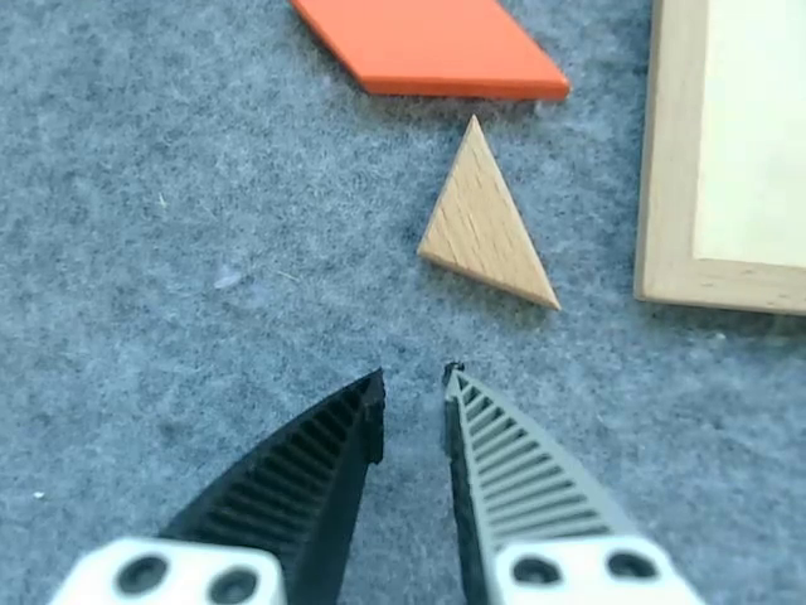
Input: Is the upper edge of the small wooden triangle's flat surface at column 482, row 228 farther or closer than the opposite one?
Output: farther
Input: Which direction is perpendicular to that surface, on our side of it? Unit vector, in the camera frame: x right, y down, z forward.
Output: x=-0.12, y=-0.08, z=-0.99
